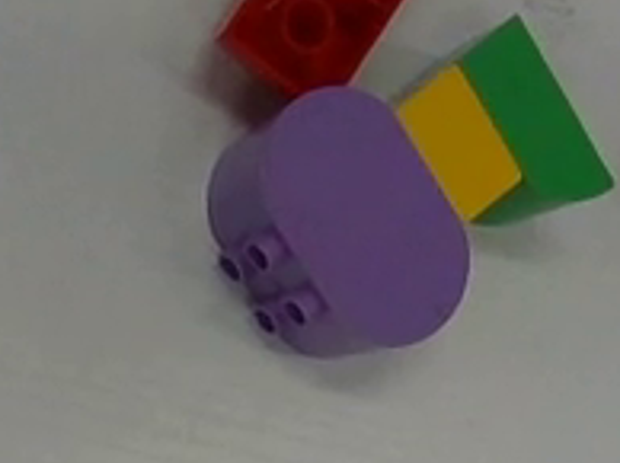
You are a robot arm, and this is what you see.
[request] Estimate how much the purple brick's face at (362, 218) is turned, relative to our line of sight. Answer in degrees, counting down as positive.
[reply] -10
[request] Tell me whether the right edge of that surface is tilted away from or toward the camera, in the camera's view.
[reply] Away.
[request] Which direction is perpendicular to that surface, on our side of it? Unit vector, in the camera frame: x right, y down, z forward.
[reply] x=0.44, y=-0.15, z=-0.89
